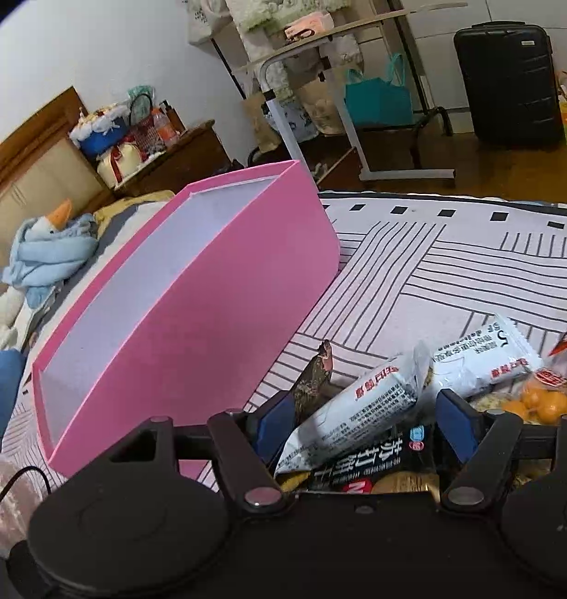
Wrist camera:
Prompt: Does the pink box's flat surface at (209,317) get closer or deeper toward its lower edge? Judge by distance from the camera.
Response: Deeper

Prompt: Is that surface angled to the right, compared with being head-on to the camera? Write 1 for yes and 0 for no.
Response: 1

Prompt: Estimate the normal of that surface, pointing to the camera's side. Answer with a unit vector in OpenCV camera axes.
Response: (0.67, 0.14, -0.73)

